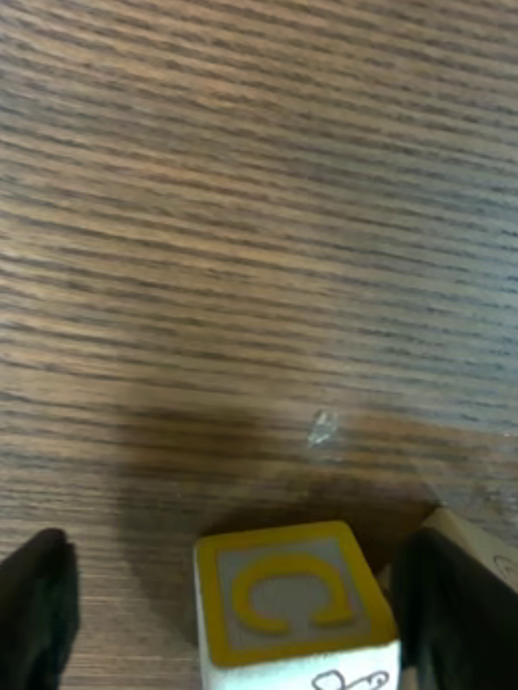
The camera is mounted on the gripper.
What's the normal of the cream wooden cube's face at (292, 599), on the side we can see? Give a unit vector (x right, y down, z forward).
(-0.07, -0.91, -0.41)
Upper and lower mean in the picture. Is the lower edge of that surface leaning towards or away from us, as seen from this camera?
towards us
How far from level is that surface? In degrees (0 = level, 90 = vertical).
89 degrees
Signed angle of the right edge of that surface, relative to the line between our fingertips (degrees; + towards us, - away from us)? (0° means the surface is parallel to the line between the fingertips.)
5
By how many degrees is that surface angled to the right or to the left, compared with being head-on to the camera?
to the left by 3 degrees
